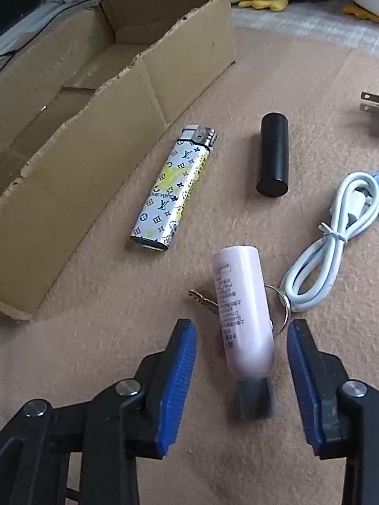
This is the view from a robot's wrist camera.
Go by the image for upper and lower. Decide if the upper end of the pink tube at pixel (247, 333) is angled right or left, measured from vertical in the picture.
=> left
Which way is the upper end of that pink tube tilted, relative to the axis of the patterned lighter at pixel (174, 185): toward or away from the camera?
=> toward the camera
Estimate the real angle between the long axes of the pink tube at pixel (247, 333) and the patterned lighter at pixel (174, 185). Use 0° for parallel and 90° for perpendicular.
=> 27°
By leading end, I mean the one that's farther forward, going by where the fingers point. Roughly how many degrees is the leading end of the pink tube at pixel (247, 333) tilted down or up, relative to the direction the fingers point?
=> 60° up
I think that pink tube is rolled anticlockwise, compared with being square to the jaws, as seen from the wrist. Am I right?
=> yes
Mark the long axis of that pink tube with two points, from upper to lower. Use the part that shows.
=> (235, 246) and (259, 420)
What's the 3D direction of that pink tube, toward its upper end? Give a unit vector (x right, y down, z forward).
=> x=-0.10, y=-0.96, z=0.26
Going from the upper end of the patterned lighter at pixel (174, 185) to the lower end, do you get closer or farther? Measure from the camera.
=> closer
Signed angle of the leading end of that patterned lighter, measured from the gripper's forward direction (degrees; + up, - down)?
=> 52
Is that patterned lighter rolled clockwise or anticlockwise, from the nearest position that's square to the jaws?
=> clockwise
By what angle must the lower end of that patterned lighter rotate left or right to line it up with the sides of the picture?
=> turn it 26° right
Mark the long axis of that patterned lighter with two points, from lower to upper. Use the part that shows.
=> (145, 247) and (205, 125)
